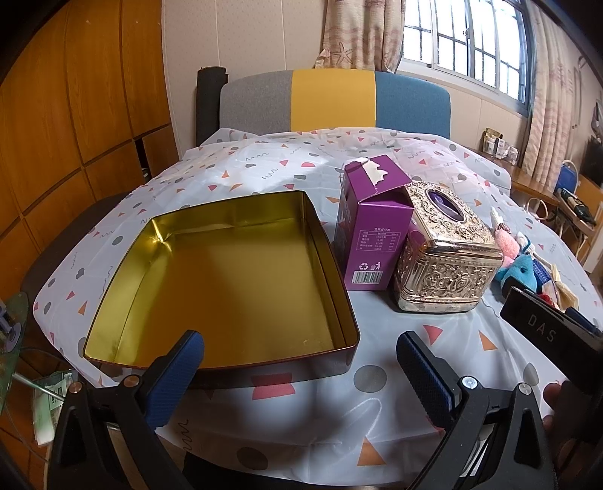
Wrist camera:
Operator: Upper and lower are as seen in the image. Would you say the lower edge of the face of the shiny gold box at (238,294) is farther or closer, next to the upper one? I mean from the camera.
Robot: Closer.
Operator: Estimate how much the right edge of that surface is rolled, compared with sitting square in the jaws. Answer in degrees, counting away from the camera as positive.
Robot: -4
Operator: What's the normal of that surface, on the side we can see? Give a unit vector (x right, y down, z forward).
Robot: (-0.04, -0.79, -0.61)
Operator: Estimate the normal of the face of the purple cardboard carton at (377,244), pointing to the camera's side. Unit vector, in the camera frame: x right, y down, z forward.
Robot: (0.00, 0.60, -0.80)
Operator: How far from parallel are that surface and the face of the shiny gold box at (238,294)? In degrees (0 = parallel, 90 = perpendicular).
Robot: 89 degrees.
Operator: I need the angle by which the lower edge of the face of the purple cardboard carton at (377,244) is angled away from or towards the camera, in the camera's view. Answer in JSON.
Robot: {"direction": "away", "degrees": 38}
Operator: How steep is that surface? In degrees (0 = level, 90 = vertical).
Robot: 89 degrees.
